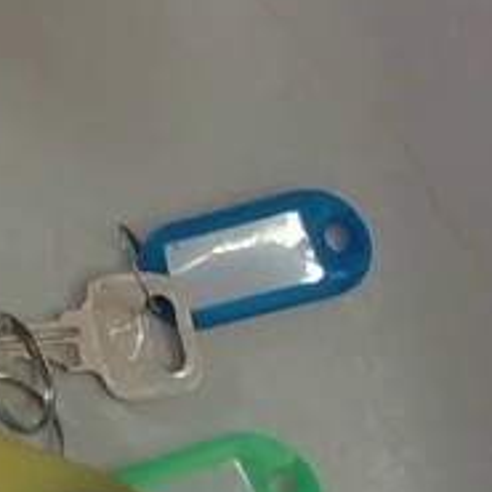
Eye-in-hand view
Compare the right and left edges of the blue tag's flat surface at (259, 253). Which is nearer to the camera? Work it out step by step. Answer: Normal (right, down, forward): (0.36, -0.21, -0.91)
Result: left
